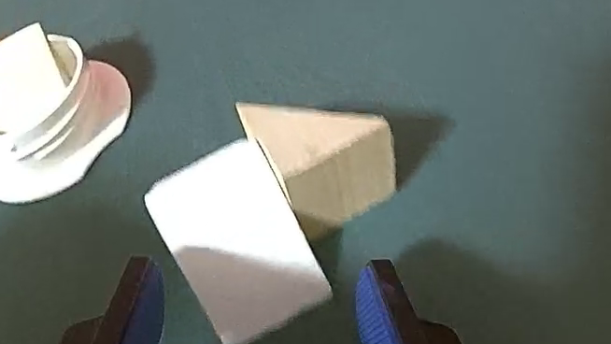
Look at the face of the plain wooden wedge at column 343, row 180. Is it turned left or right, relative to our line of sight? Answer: Right
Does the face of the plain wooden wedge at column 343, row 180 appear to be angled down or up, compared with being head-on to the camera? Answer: Down
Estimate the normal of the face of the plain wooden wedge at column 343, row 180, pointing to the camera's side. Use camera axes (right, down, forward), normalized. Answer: [0.43, 0.68, -0.60]
